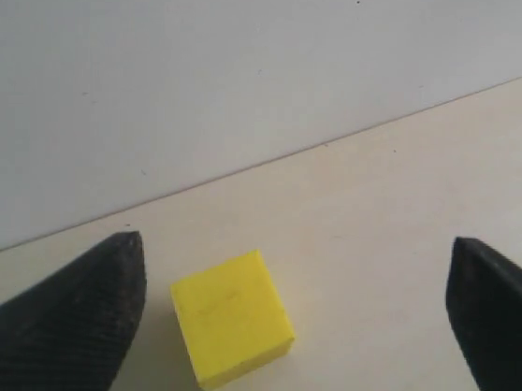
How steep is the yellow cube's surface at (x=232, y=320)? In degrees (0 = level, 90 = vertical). 2 deg
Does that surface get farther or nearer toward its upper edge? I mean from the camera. Farther
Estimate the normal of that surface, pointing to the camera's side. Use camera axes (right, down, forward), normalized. x=0.03, y=-0.48, z=-0.88
